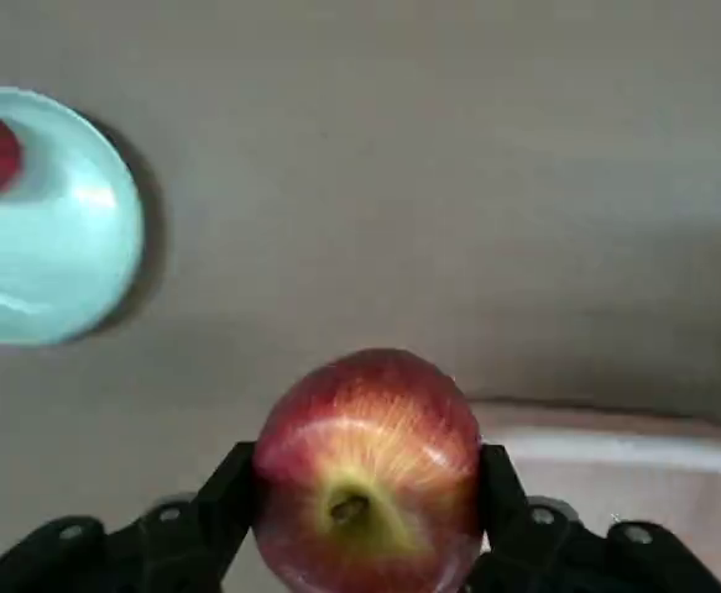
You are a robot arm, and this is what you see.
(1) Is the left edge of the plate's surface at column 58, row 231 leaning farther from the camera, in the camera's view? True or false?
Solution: true
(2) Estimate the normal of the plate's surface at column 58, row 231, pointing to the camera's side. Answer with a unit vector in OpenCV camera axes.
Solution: (-0.07, 0.07, -0.99)
